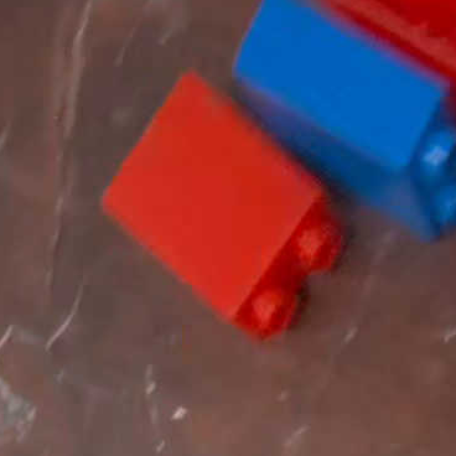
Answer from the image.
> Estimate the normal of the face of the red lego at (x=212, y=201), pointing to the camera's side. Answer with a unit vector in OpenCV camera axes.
x=-0.40, y=-0.34, z=-0.85
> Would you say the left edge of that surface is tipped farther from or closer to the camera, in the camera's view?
farther
